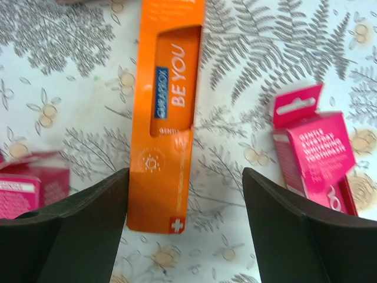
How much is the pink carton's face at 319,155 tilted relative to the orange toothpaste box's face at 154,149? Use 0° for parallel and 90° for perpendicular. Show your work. Normal (right, down, forward): (0.03, -0.02, -1.00)
Other normal: (0.04, 0.04, -1.00)
Result: 3°
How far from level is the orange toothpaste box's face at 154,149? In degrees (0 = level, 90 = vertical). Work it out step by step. Normal (right, down, forward): (0.04, 0.04, -1.00)
Up: (0.03, 0.02, -1.00)
Result: 1°
